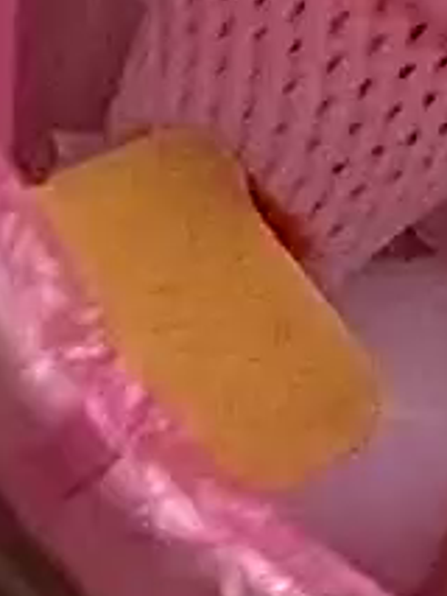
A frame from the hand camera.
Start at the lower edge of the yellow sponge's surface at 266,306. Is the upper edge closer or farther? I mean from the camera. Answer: Farther.
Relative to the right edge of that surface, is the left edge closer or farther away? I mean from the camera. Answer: Closer.
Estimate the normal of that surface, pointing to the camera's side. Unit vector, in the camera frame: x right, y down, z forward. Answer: [0.15, -0.23, -0.96]
